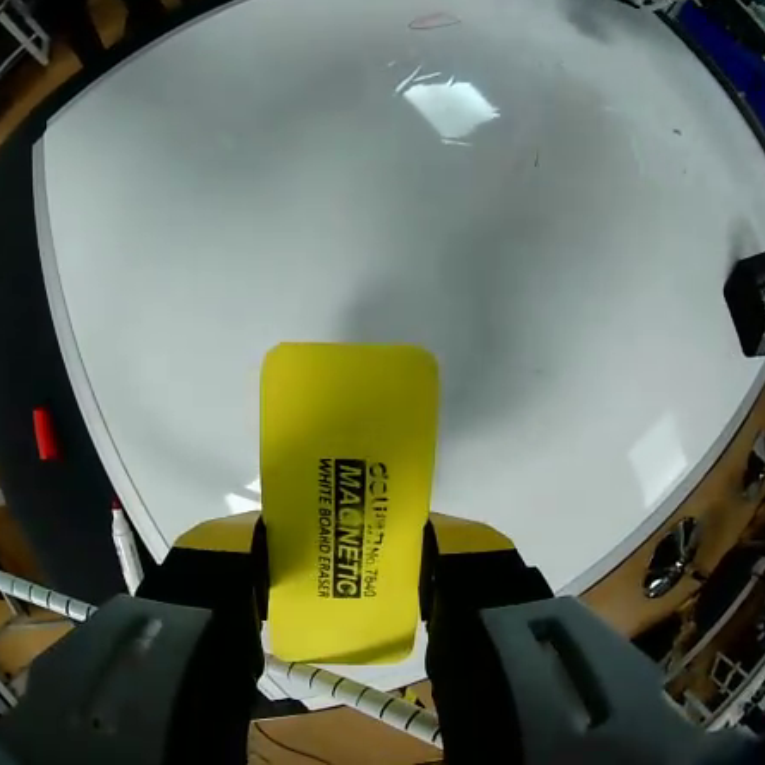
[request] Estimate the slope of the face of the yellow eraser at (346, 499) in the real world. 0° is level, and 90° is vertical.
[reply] 5 deg
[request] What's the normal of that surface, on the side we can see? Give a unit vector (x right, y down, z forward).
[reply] (0.13, -0.02, -0.99)
